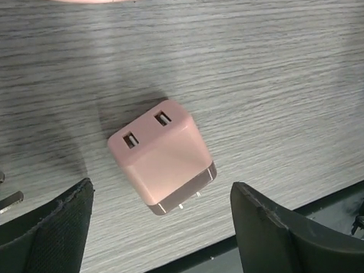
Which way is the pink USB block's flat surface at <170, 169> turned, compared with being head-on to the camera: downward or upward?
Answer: Down.
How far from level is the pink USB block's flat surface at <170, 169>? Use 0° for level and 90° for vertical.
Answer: 5°.
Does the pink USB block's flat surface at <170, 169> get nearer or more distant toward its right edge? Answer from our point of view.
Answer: More distant.
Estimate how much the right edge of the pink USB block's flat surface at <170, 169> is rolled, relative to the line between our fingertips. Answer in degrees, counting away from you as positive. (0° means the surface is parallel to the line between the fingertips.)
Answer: 25
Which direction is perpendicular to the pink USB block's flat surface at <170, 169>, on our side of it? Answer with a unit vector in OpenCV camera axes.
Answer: (0.46, 0.41, -0.79)
